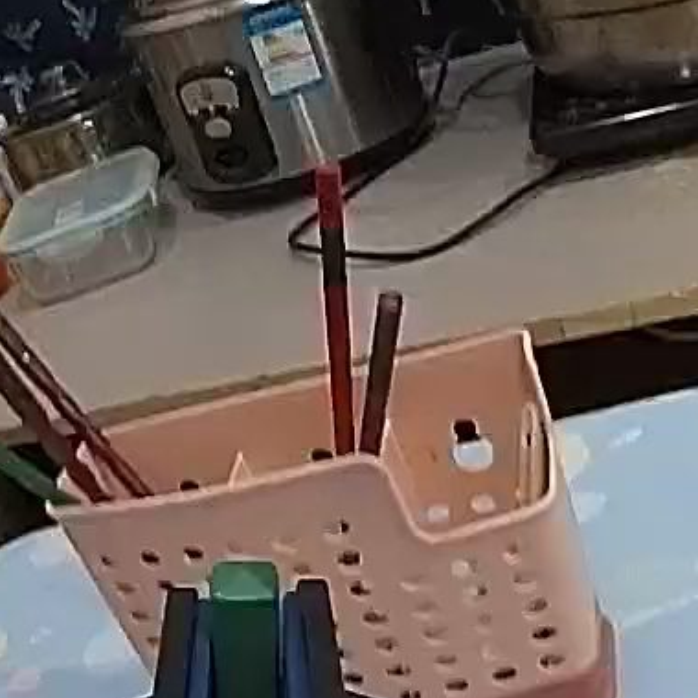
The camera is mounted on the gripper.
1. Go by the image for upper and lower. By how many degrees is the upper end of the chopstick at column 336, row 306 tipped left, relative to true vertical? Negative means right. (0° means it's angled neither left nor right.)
-15
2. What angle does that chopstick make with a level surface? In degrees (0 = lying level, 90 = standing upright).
73°
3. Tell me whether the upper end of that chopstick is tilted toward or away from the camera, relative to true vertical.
toward
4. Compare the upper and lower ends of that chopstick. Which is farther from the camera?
lower
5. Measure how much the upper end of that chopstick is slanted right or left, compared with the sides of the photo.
3° left
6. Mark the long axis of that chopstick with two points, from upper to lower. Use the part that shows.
column 327, row 160 and column 345, row 453
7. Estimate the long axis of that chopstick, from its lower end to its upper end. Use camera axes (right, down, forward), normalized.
x=-0.05, y=-0.86, z=-0.51
